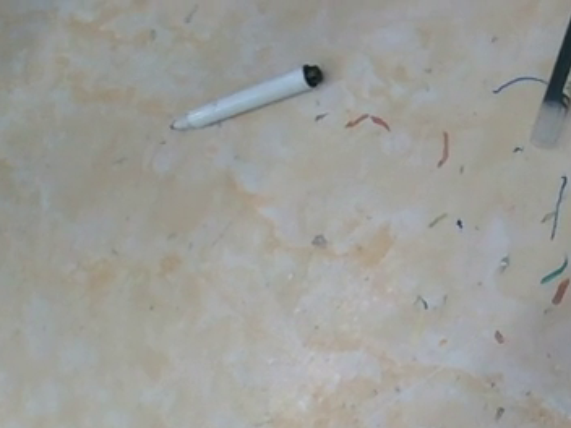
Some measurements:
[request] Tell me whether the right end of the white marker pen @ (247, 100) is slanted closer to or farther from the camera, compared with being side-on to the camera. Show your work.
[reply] Ends: right (322, 72); left (173, 127)
Axis, left to right (right, down, forward): [0.81, -0.23, -0.54]
Result: closer
